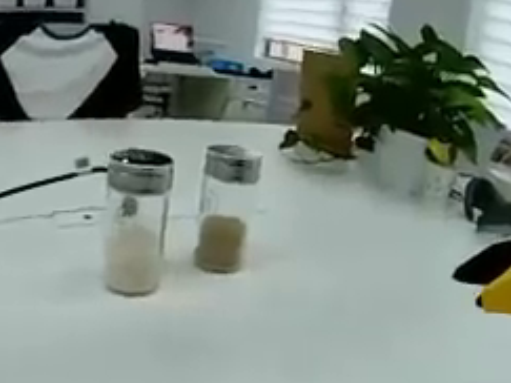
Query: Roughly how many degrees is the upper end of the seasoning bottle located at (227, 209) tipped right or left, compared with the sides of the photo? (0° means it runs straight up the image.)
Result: 8 degrees right.
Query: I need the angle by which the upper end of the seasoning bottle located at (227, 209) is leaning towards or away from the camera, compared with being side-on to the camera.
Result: 22 degrees towards.
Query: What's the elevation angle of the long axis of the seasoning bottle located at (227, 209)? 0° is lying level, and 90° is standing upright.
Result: 88 degrees.
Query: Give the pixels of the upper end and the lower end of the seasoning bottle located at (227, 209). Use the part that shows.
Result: (235, 146) and (217, 272)
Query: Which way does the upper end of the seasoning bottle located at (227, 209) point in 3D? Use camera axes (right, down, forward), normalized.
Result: (0.16, -0.93, -0.32)
